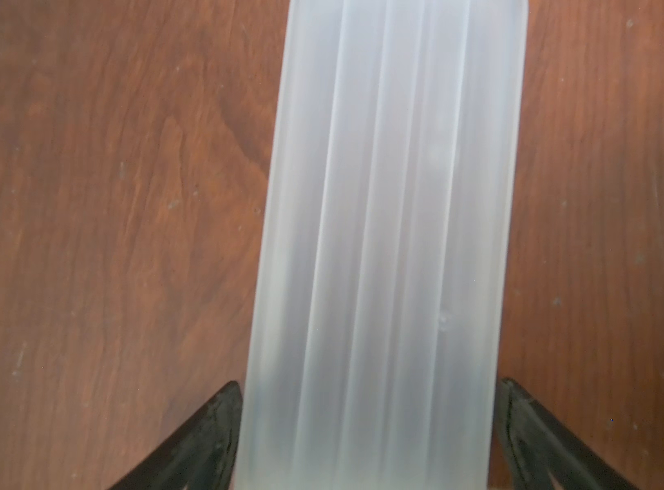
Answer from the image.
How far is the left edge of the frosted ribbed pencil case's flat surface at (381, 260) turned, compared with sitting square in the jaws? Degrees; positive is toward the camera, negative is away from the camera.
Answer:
-2
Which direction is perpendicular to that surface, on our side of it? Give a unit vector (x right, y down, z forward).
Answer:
(-0.18, -0.05, -0.98)
